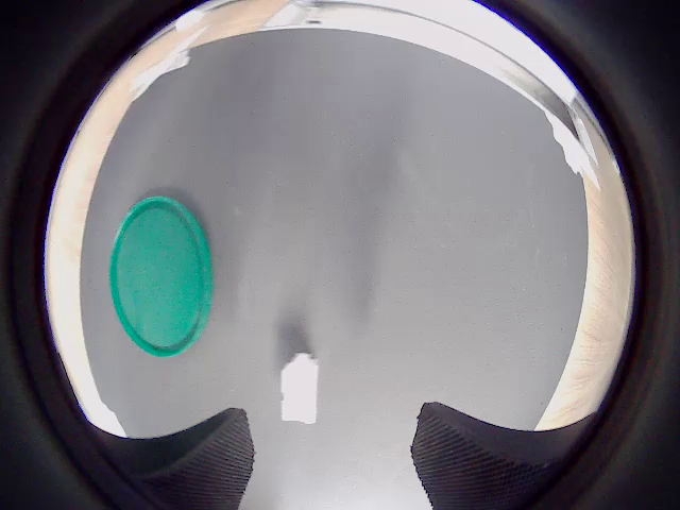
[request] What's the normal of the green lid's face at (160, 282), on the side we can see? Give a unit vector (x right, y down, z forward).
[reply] [-0.01, -0.04, -1.00]
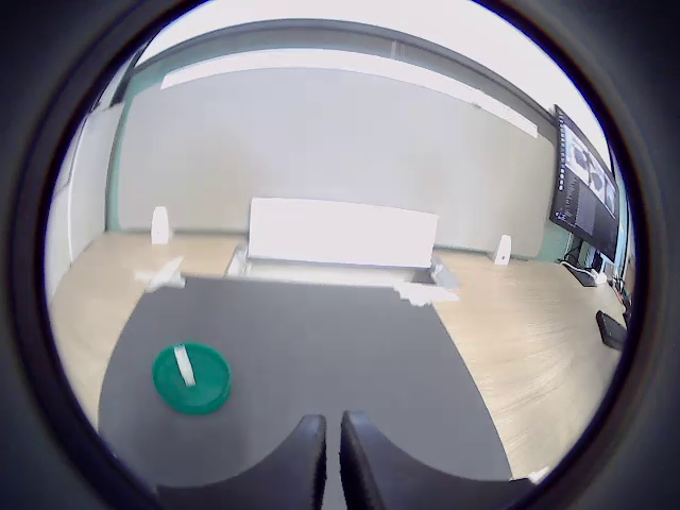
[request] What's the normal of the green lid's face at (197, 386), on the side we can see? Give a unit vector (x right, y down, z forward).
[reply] [0.11, -0.90, -0.43]
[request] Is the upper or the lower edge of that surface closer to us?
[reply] Lower
